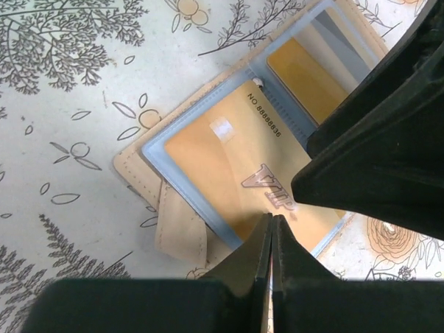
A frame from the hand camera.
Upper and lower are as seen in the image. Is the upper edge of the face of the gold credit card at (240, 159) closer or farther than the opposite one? farther
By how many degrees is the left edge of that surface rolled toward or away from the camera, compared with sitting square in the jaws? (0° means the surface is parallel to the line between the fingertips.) toward by 21°
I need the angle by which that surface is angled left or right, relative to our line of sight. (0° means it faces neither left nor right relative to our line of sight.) right by 14°
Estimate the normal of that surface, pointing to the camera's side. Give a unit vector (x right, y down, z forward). [0.19, -0.14, -0.97]
